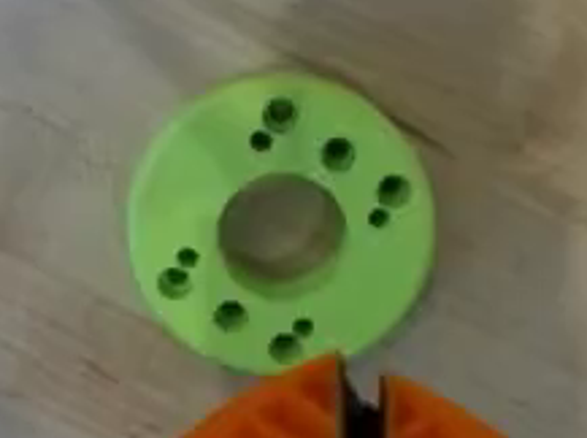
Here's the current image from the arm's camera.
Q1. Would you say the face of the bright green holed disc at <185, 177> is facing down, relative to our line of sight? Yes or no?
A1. Yes

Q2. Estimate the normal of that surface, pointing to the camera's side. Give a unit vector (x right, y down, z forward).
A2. (0.04, 0.29, -0.96)

